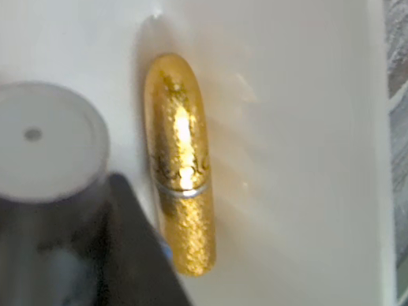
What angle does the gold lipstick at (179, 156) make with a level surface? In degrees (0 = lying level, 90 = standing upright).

0 degrees

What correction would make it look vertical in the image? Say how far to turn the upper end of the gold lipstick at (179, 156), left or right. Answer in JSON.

{"turn": "right", "degrees": 8}

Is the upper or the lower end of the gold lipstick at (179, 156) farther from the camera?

lower

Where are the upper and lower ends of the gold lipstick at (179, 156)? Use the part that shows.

(165, 53) and (194, 275)

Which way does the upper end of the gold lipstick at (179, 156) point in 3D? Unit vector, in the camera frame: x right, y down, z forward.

(-0.05, -0.76, -0.65)

